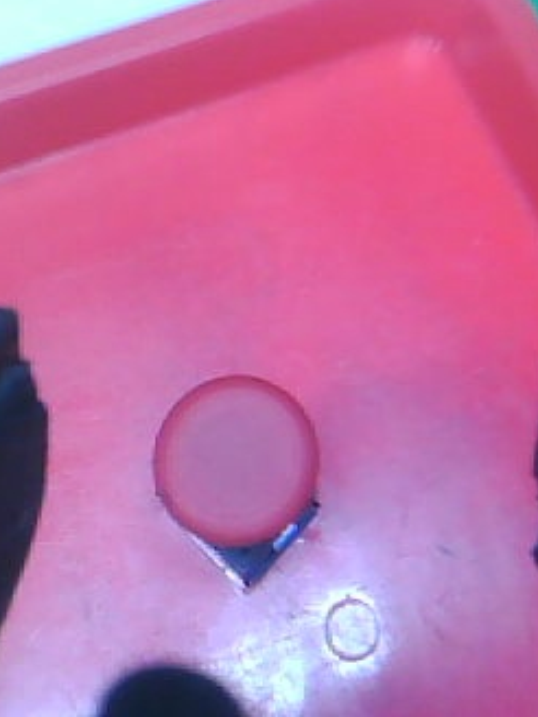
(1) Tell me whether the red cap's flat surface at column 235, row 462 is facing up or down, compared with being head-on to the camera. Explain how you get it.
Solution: Normal (right, down, forward): x=0.02, y=-0.24, z=-0.97
Result: Up.
